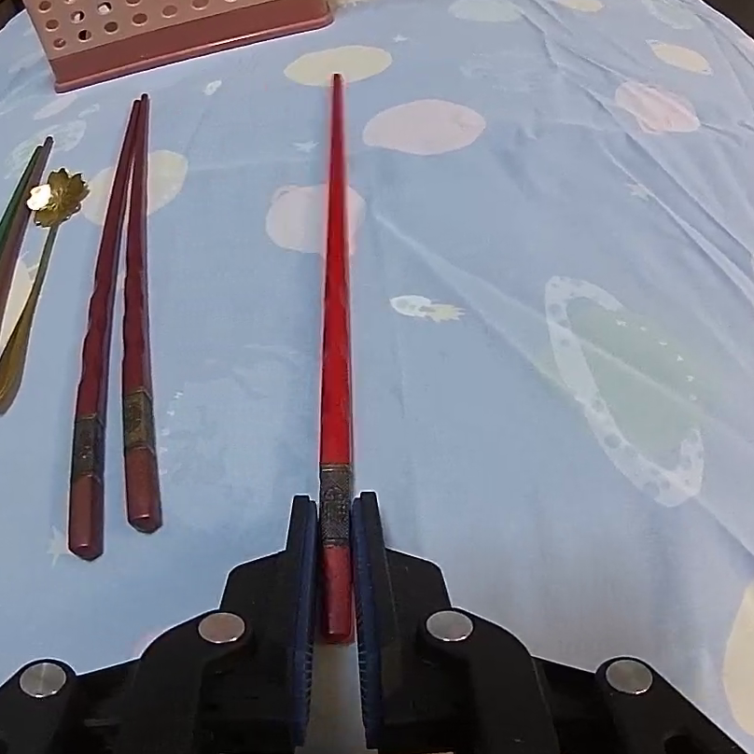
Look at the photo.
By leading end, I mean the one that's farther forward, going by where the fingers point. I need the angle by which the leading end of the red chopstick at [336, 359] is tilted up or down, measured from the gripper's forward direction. Up by 38 degrees
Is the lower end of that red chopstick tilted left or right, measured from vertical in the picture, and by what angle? 0 degrees
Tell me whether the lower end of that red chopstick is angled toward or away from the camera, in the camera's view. Toward
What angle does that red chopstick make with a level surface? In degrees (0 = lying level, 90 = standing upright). 1 degree
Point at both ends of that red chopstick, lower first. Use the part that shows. [335, 644] and [338, 74]
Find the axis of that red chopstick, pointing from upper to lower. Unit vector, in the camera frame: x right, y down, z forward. x=0.04, y=0.81, z=-0.59
